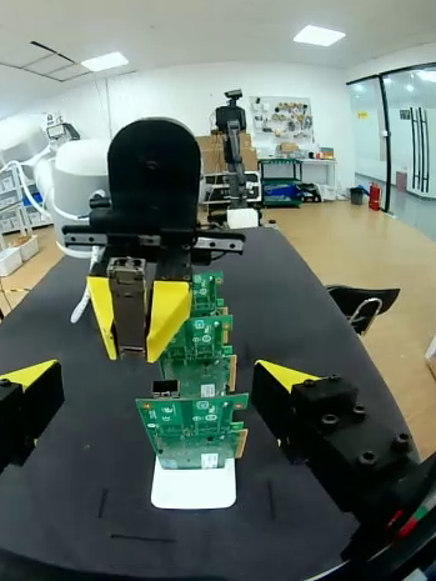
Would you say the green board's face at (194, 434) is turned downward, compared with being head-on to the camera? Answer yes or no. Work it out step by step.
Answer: Normal (right, down, forward): (0.10, 0.50, -0.86)
Result: yes
